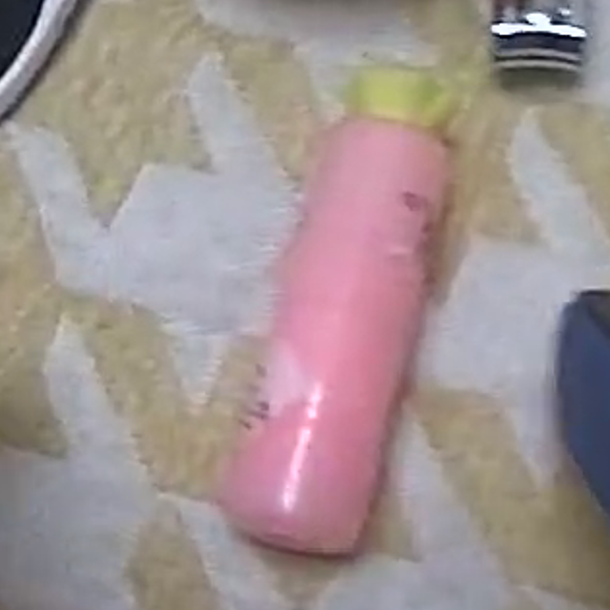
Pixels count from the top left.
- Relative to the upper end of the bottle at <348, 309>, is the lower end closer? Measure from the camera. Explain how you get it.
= Ends: lower <290, 550>; upper <404, 66>
Axis, upper to lower (right, down, forward): [-0.23, 0.92, -0.30]
Result: Yes.
